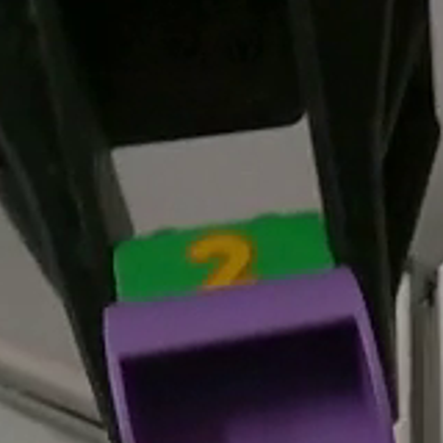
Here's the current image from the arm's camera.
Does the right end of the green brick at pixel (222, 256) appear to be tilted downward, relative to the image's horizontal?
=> No.
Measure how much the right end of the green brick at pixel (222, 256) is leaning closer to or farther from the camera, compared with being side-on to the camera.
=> Farther by 1°.
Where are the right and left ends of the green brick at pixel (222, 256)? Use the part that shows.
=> (329, 238) and (112, 274)
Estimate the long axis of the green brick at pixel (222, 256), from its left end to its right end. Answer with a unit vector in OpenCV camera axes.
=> x=0.98, y=-0.19, z=0.02
